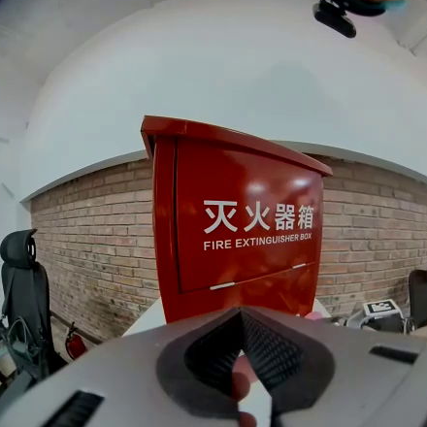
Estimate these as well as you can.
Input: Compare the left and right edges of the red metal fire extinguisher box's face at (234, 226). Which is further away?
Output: right
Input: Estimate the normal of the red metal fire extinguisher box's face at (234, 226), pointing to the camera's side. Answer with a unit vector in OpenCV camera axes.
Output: (0.29, 0.00, -0.96)
